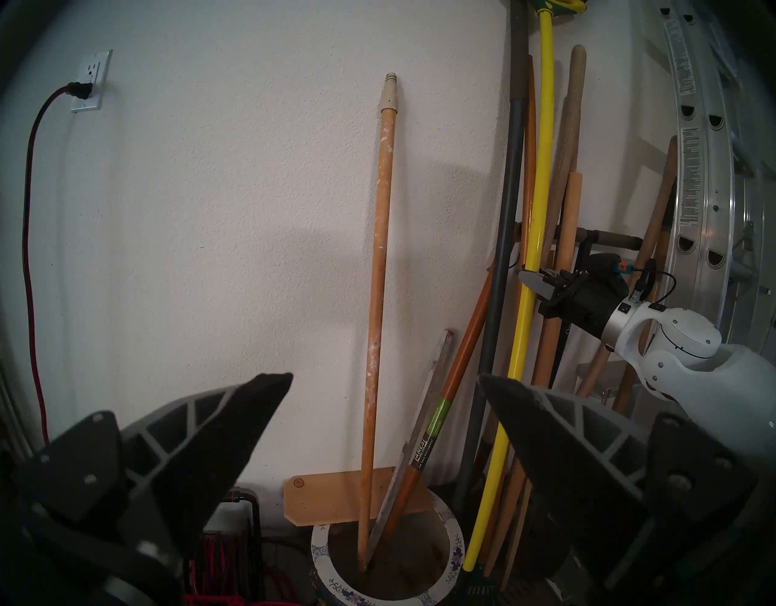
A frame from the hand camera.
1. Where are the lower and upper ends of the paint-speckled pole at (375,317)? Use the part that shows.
(361,571) and (392,73)
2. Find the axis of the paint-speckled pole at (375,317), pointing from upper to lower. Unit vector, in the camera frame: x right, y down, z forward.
x=-0.07, y=0.98, z=0.16
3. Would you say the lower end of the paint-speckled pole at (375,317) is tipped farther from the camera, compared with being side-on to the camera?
yes
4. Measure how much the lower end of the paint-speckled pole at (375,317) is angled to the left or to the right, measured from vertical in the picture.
to the left by 3 degrees
